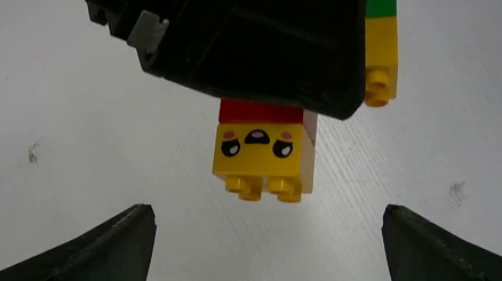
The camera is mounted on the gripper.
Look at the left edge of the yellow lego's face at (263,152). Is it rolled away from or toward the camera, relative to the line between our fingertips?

away

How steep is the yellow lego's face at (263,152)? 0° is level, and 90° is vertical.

10 degrees

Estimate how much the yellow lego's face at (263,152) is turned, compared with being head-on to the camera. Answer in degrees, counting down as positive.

-12

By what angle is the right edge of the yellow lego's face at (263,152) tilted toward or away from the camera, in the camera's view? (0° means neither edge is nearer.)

toward by 12 degrees

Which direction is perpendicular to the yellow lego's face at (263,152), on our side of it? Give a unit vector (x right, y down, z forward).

[-0.23, -0.22, -0.95]

